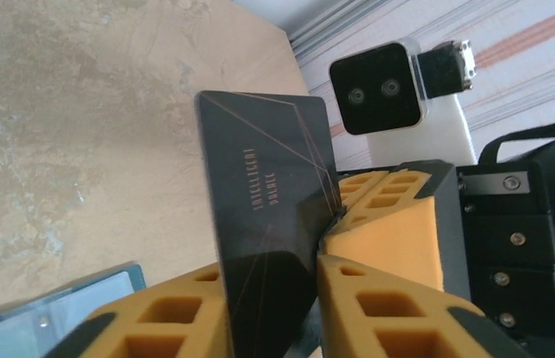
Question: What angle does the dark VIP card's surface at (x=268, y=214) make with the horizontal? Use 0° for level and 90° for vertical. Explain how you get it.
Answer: Normal (right, down, forward): x=0.79, y=-0.05, z=-0.60
Up: x=0.77, y=-0.34, z=-0.53
Result: 17 deg

